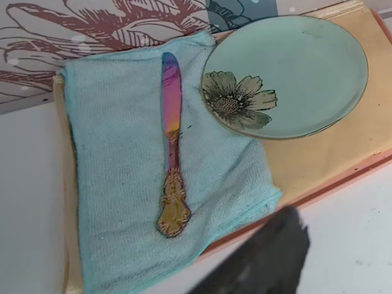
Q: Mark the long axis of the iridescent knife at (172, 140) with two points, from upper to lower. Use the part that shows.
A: (169, 52) and (176, 236)
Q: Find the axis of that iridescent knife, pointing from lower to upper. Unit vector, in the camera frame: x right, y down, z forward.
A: (-0.13, -0.81, 0.57)
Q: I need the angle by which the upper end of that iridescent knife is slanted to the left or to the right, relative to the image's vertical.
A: to the left by 2°
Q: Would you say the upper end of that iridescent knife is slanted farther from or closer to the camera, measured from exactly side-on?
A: farther from the camera
